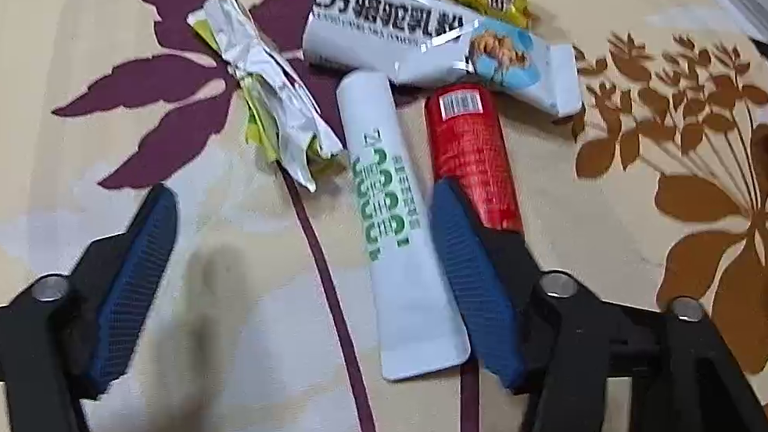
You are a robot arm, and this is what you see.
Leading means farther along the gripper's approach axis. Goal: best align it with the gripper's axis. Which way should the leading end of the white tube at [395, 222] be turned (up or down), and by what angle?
turn it 33 deg down
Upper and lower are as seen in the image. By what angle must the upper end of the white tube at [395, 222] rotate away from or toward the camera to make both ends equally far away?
turn it 23 deg toward the camera
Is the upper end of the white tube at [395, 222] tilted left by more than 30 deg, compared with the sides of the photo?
no
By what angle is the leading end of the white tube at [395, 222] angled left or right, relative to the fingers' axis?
8 deg left
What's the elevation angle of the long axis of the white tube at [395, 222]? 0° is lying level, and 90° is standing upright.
2 deg
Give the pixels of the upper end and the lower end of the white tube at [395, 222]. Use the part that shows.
[357, 71] and [428, 373]
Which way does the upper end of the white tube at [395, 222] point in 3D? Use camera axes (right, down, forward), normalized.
x=-0.21, y=-0.90, z=0.37
